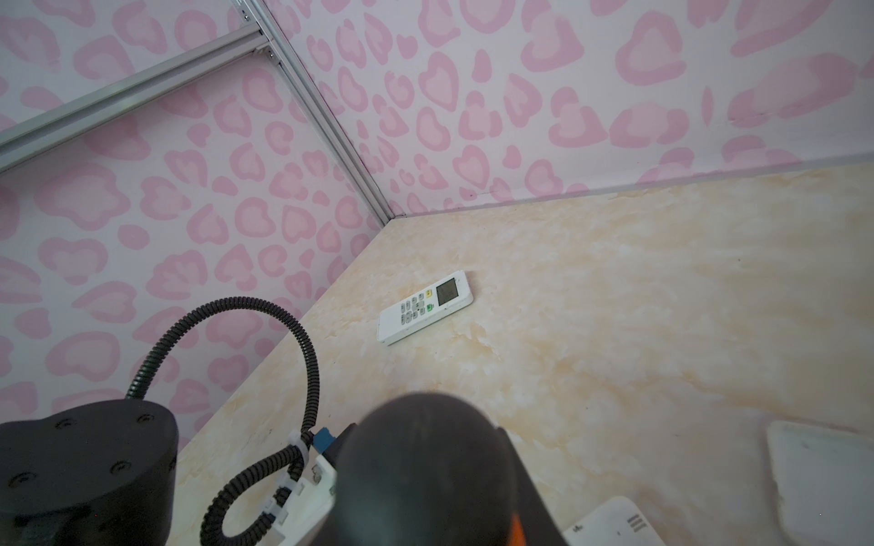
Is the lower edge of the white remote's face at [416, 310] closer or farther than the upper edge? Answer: closer
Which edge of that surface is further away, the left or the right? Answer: left
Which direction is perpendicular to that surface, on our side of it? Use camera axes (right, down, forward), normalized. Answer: x=-0.46, y=-0.70, z=-0.55
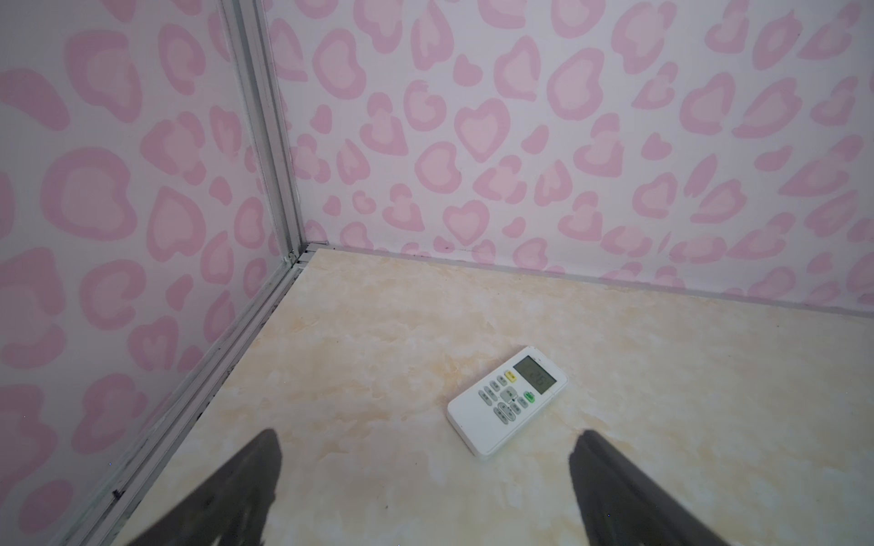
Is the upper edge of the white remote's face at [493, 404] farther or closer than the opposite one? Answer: farther
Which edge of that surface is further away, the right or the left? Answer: right
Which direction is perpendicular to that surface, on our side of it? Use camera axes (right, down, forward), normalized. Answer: x=0.11, y=-0.77, z=-0.63
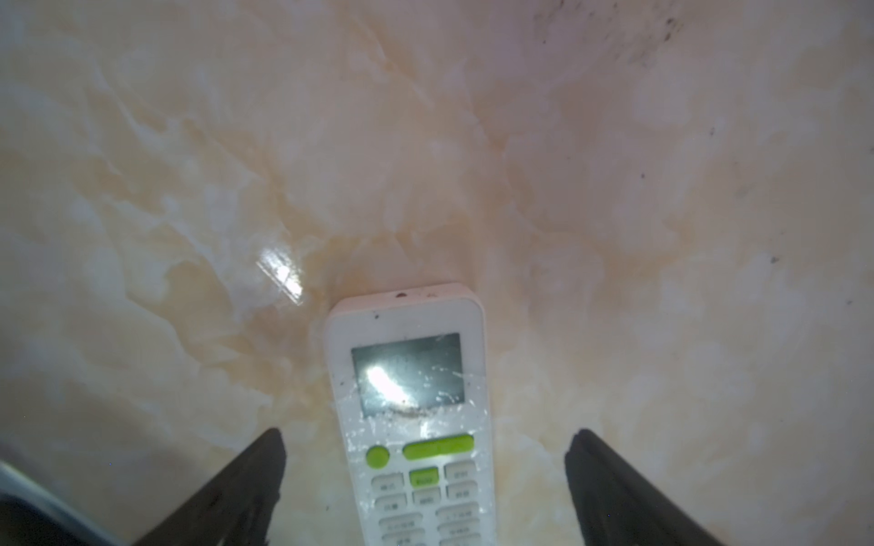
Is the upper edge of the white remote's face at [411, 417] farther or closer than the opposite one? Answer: closer
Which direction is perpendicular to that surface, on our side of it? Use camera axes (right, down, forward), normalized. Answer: x=0.13, y=0.27, z=-0.96
